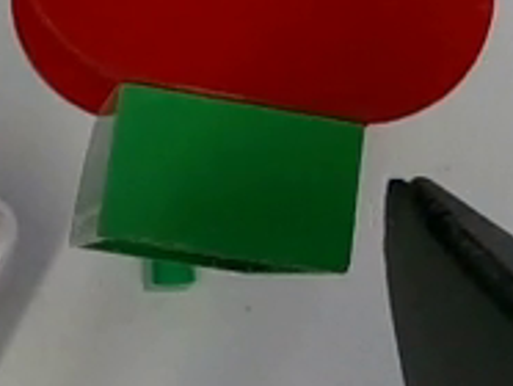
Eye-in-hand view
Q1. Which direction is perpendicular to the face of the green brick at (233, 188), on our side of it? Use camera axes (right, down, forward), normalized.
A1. [0.21, 0.05, -0.98]

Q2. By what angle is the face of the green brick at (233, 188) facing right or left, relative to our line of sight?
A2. 11 degrees right

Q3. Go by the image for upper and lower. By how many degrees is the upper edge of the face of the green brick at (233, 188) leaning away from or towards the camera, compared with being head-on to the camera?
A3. 2 degrees towards

